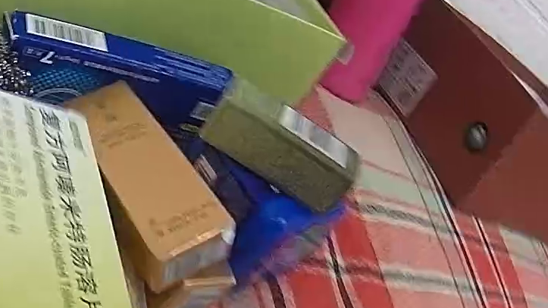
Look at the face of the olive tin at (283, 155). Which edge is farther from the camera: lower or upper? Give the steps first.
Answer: Normal (right, down, forward): [-0.10, 0.40, -0.91]
Result: the lower edge
